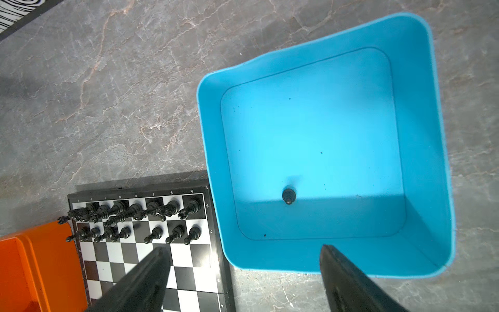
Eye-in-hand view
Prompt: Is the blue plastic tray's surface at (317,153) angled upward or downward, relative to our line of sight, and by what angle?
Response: 5 degrees downward

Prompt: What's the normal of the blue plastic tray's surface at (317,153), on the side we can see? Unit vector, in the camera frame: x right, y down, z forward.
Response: (-0.25, 0.09, -0.96)

